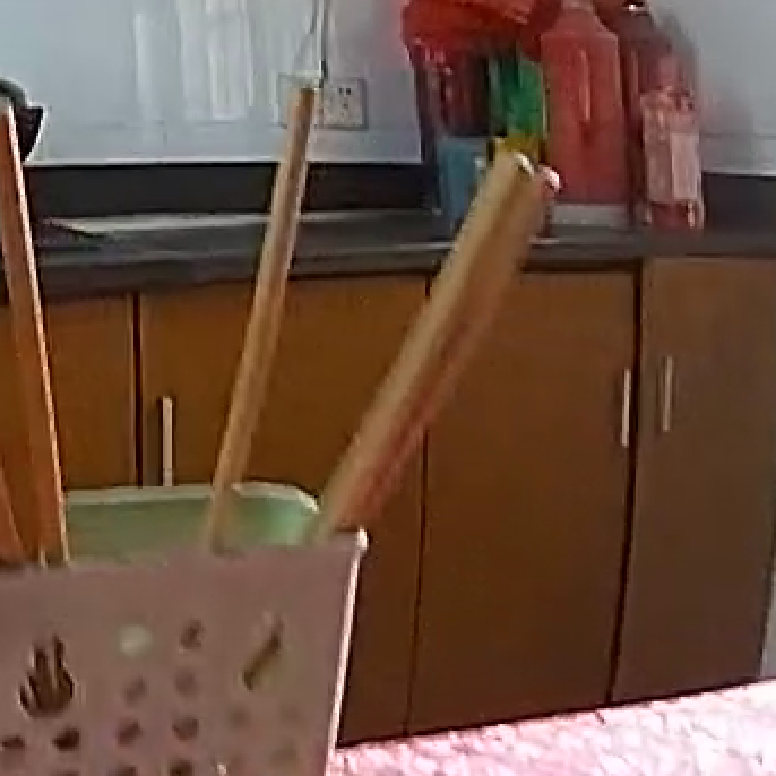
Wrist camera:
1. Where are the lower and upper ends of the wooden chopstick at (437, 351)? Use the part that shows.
(331, 537) and (533, 161)
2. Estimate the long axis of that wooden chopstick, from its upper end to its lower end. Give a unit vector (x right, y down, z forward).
x=-0.49, y=0.84, z=0.24
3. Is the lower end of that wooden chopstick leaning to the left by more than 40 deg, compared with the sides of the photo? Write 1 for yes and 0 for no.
0
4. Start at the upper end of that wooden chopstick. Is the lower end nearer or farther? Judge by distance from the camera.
farther
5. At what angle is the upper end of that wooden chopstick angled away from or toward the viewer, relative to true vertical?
toward by 6 deg
